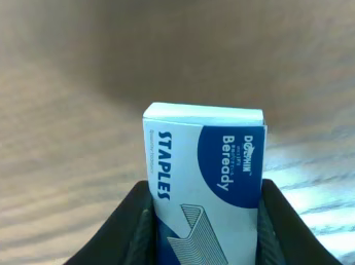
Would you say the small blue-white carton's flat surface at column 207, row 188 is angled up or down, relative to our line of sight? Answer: down
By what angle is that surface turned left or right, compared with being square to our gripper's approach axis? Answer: 2° left
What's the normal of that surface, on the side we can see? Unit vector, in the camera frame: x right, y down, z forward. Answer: [-0.11, 0.31, -0.94]
